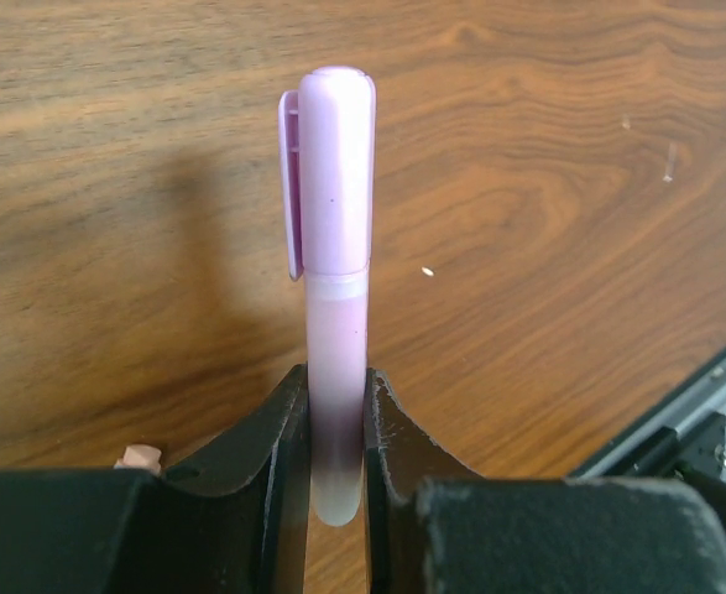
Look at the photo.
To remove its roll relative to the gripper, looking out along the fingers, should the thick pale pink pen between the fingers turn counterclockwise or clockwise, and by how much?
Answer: turn it CW by 2°
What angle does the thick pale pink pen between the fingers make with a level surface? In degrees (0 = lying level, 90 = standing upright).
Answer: 10°
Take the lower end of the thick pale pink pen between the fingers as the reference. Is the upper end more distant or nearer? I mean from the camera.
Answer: nearer
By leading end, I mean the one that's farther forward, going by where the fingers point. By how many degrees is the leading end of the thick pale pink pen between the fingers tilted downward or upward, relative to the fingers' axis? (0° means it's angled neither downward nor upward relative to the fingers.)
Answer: up by 67°
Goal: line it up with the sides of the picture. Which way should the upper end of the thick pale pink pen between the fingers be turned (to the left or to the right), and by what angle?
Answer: turn it right by 3°
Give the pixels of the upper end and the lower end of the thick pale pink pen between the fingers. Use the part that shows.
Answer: (x=321, y=67) and (x=343, y=525)
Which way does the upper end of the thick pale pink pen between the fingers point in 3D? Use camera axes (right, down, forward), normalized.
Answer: [-0.02, -0.91, -0.41]
